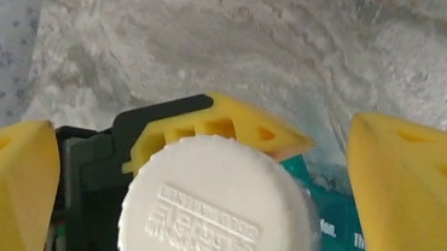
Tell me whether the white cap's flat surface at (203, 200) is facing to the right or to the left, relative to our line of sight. left
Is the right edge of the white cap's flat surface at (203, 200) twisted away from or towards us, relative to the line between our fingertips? towards
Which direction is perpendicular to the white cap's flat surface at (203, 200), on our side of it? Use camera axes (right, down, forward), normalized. (-0.25, -0.22, -0.94)
